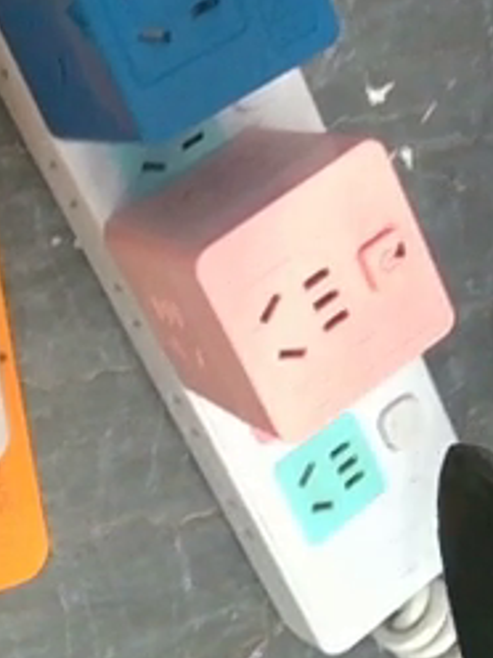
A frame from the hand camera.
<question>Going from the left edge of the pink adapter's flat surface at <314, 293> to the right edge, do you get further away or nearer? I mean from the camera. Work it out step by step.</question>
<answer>Normal (right, down, forward): [0.47, 0.20, -0.86]
Result: further away</answer>
